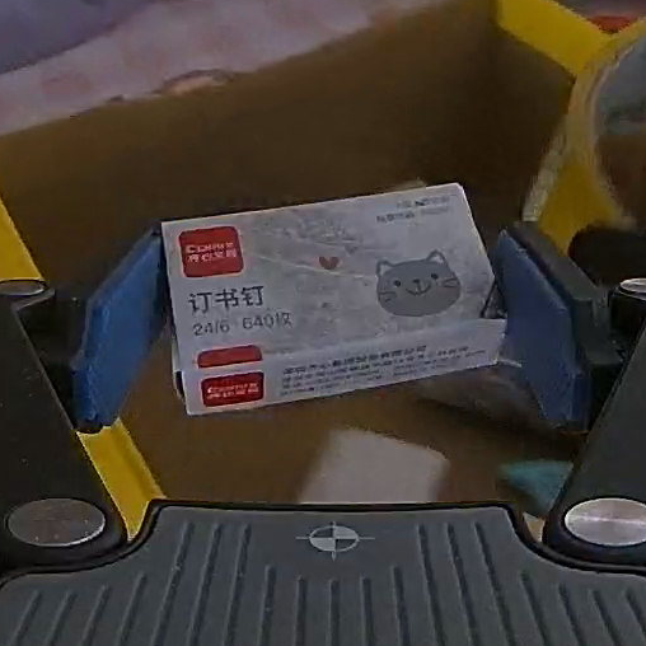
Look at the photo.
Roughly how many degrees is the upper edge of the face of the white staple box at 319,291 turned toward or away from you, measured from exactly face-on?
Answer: 31° away.
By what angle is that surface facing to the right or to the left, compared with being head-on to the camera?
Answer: 2° right.
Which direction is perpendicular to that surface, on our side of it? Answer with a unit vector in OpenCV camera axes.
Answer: (0.03, -0.48, -0.87)
